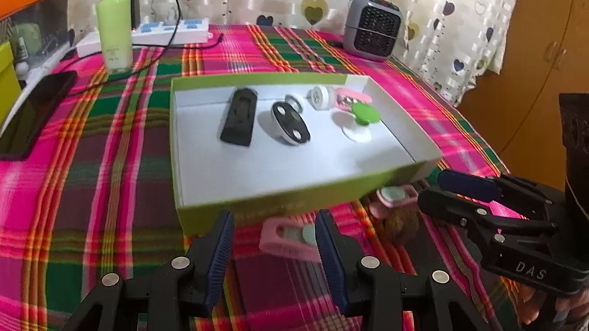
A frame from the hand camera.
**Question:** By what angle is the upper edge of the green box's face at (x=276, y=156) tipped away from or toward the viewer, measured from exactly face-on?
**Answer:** Away from the viewer by 43 degrees.

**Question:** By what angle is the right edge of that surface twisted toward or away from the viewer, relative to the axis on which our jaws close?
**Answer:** Away from the viewer by 9 degrees.

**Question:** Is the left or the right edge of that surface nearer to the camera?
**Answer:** The left edge.

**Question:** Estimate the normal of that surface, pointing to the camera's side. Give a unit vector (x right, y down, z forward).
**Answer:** x=0.22, y=-0.65, z=-0.73

